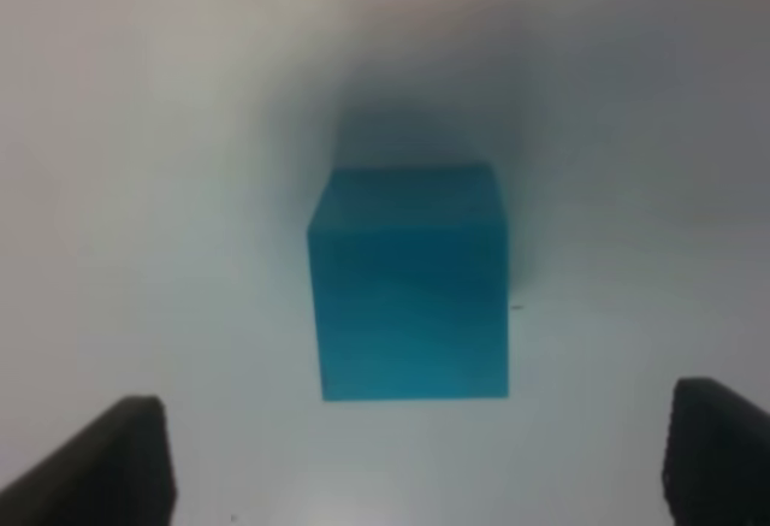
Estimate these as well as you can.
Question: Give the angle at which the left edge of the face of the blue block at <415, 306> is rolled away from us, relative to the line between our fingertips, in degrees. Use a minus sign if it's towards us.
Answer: 3

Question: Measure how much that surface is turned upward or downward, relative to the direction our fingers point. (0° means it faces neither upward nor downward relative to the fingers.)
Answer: 0°

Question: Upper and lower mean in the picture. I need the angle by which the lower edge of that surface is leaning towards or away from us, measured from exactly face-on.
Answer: Away by 28°

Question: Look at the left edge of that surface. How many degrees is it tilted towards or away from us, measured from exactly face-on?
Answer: 0°

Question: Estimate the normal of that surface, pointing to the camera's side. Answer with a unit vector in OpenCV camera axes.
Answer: x=-0.05, y=0.41, z=-0.91

